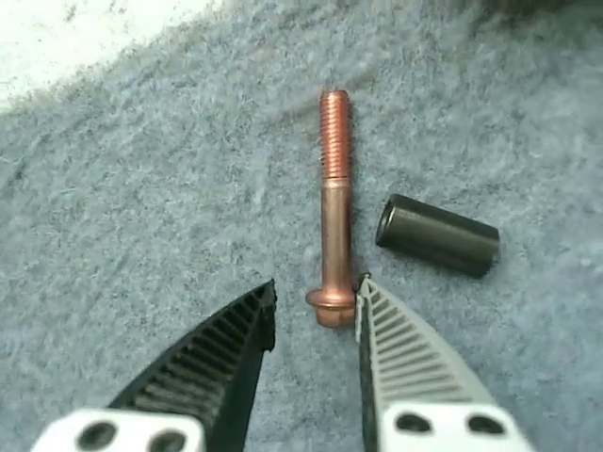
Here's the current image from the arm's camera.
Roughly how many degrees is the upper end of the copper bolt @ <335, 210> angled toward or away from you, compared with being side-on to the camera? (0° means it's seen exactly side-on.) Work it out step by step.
Ends: upper <336, 90>; lower <335, 327>
Axis, lower to upper (right, down, forward): x=0.00, y=-1.00, z=-0.06
Result: 2 degrees toward me.
